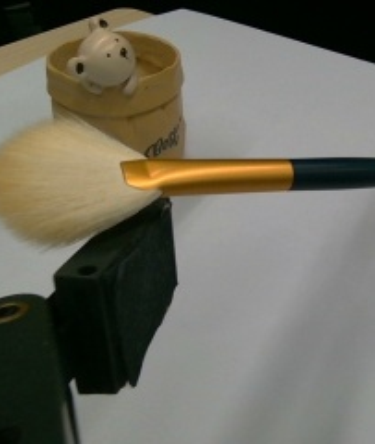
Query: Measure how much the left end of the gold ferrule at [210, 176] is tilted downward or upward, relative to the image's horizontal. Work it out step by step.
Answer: Ends: left [121, 176]; right [292, 175]
Result: 1° down
